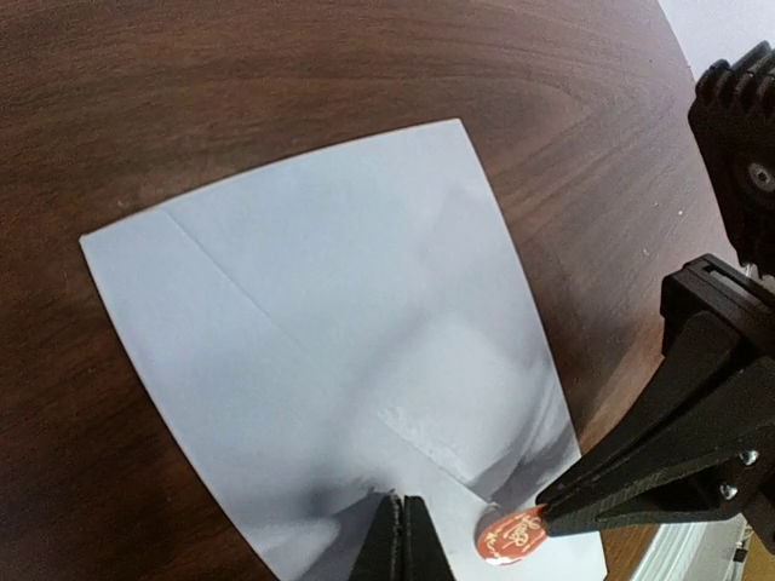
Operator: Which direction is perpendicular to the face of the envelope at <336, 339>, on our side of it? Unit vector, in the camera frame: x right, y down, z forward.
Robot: [0.54, -0.11, -0.84]
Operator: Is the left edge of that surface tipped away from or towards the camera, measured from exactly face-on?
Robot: towards
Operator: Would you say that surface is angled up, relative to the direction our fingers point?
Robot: yes
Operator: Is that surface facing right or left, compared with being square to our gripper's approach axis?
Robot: right
